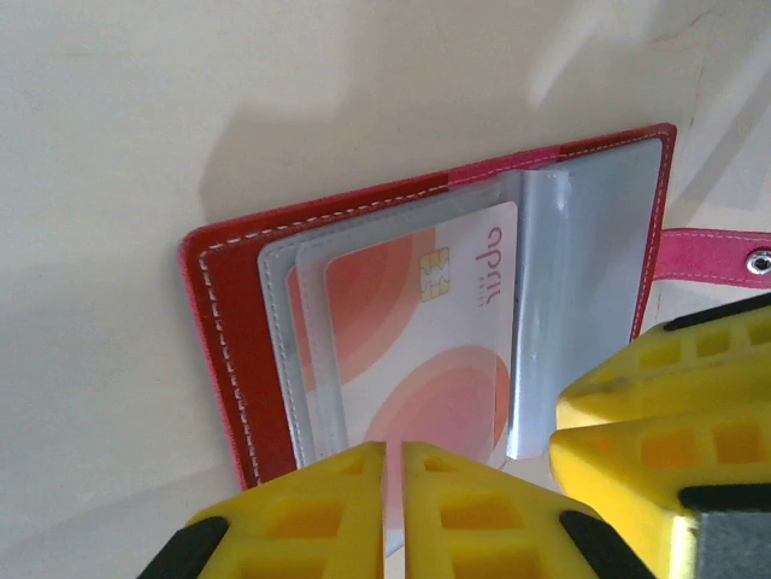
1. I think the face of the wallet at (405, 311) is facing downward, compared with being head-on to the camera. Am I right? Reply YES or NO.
YES
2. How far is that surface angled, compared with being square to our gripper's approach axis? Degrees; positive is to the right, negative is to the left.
35
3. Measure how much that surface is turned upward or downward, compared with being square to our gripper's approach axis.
Up by 3 deg
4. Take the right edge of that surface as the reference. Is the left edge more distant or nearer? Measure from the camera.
Nearer
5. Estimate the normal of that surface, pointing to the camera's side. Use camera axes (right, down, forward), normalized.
x=0.57, y=0.31, z=-0.76
